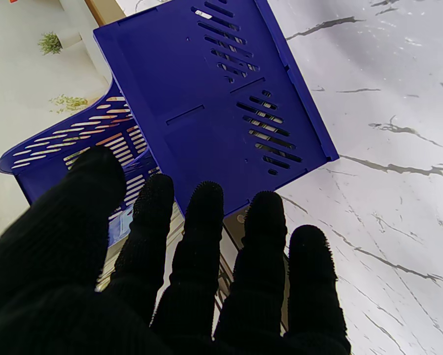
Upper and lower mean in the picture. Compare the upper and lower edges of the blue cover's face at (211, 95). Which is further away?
upper
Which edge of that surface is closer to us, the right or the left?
left
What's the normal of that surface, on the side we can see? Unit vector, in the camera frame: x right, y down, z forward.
x=0.27, y=-0.07, z=-0.96
